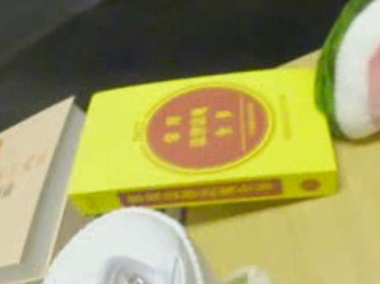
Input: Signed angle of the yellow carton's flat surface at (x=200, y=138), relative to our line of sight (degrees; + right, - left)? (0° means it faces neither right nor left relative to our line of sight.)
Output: -15
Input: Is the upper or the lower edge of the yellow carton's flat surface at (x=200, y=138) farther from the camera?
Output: upper
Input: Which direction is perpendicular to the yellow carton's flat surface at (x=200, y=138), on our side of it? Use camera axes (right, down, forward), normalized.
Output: [-0.21, -0.66, -0.72]
